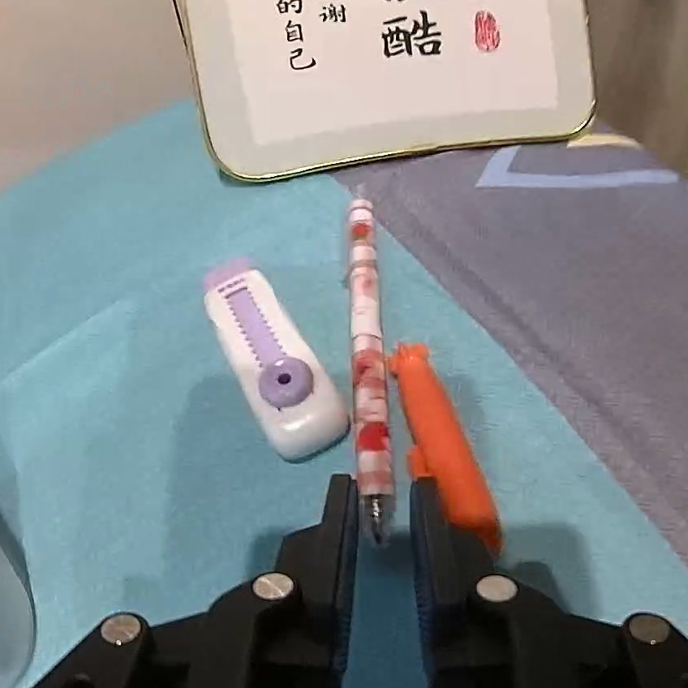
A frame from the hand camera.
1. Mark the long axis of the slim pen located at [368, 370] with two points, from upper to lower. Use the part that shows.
[357, 198] and [381, 543]
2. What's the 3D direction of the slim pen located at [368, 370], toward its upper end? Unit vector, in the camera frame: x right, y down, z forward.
[-0.03, -0.81, 0.59]
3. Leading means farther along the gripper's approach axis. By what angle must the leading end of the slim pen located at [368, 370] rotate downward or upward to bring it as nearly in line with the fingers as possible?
turn it down by 41°
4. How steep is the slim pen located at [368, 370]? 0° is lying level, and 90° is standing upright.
1°
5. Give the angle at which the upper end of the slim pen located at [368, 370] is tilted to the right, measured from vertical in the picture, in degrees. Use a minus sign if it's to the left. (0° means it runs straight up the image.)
-4
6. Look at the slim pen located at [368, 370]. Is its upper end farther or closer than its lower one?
farther
